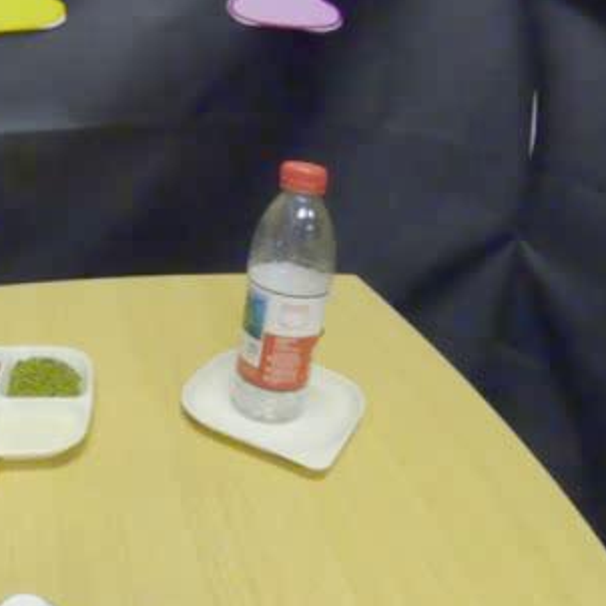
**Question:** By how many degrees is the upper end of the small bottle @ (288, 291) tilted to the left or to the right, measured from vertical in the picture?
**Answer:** 9° to the right

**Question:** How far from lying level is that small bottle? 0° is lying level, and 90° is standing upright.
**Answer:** 80°

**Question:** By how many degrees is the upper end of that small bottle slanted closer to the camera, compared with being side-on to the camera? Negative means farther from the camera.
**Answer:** 13

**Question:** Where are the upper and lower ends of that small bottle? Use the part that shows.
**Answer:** (304, 161) and (263, 421)

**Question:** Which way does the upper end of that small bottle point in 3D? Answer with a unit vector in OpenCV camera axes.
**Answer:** [0.17, -0.96, -0.23]

